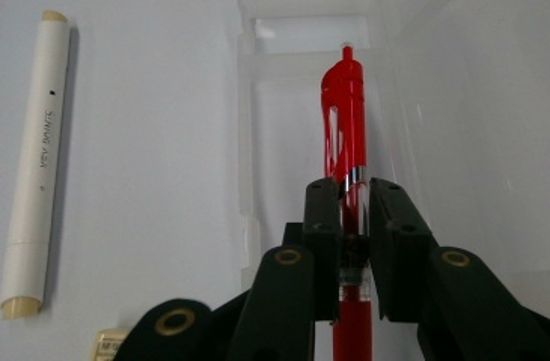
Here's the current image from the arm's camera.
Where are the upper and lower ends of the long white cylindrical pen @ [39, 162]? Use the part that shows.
[56, 12] and [20, 317]

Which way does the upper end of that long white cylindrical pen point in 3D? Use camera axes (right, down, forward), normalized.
(-0.10, -0.95, 0.31)

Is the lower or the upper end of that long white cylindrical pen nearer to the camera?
Lower

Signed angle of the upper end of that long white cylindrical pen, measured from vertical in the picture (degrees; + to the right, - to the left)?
7

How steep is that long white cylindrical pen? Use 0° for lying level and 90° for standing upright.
0°

